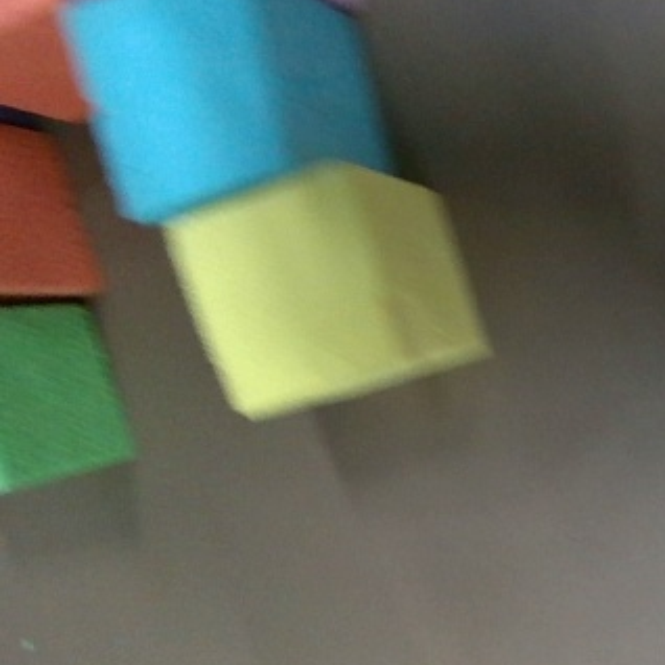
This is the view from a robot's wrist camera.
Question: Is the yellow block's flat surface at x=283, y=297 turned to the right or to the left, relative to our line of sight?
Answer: Left.

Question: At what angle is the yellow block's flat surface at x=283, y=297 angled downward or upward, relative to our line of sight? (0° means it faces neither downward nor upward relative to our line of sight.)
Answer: 0°.

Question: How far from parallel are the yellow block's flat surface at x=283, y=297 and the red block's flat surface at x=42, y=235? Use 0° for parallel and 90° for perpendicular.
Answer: 90°.

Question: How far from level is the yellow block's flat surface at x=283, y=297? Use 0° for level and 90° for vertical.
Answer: 2°.

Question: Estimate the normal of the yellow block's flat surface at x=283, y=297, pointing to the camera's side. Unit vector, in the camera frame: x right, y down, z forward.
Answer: (-0.49, 0.03, -0.87)

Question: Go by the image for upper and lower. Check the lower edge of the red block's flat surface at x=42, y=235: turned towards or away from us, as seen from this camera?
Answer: Towards.

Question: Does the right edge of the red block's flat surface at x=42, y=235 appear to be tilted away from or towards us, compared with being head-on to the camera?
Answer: Away.

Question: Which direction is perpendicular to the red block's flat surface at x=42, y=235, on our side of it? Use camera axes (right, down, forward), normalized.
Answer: (0.83, -0.26, -0.49)

